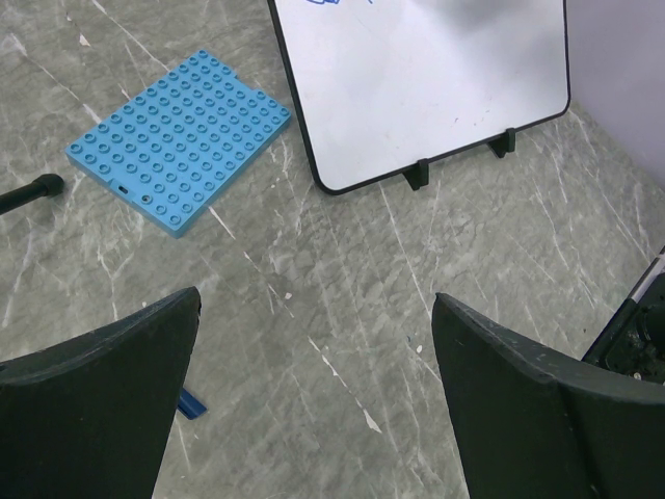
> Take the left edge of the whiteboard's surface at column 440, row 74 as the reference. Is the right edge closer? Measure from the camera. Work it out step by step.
Normal (right, down, forward): [0.55, 0.17, -0.82]
Result: no
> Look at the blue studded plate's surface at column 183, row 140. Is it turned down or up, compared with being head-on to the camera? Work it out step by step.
Normal (right, down, forward): [0.27, -0.38, -0.88]
Result: up
